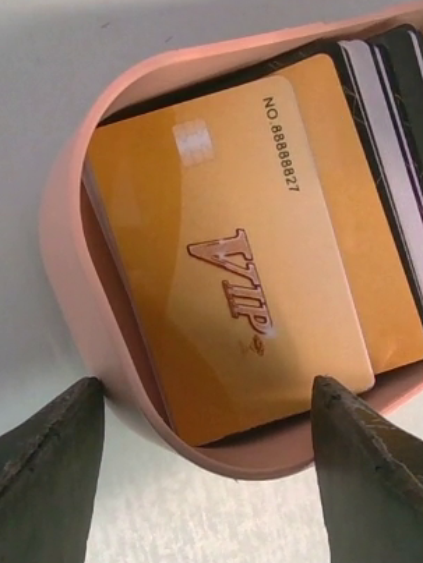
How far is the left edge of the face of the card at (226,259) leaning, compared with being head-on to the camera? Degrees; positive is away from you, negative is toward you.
-7
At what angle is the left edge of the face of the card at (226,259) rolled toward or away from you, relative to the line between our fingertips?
5 degrees toward
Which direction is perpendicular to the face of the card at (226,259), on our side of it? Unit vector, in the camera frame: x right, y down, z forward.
[0.09, 0.02, -1.00]
